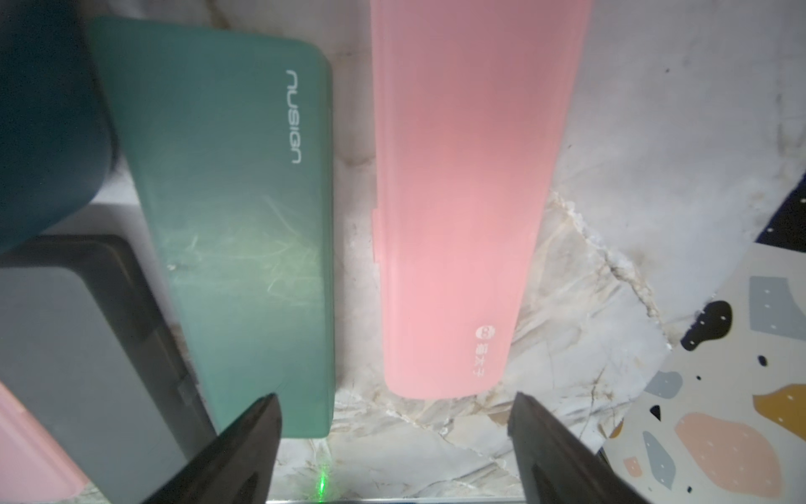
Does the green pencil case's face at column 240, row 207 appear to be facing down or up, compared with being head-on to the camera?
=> down
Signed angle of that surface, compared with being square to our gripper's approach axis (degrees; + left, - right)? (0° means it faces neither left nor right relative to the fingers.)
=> -5
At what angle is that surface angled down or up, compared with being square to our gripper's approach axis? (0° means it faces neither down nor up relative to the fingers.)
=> 4° down
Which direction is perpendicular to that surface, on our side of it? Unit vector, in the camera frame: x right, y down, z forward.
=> x=0.10, y=0.51, z=-0.85
